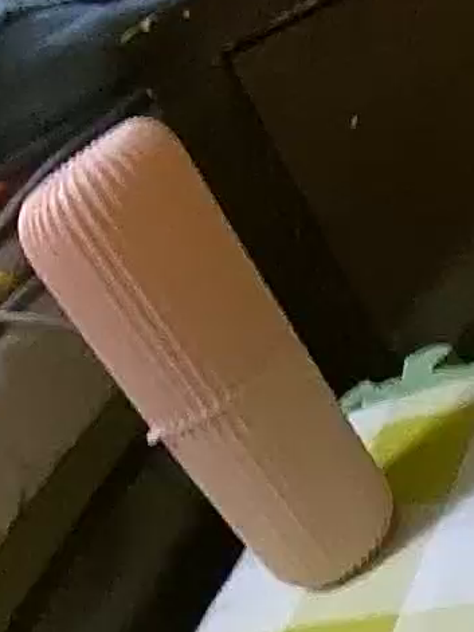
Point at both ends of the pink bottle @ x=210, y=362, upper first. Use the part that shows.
x=76, y=154 and x=356, y=570
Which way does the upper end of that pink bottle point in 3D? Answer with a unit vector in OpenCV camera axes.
x=-0.53, y=-0.79, z=-0.32
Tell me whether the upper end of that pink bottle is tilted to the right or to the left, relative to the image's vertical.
To the left
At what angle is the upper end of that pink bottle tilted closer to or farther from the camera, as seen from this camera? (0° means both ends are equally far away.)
21 degrees closer to the camera
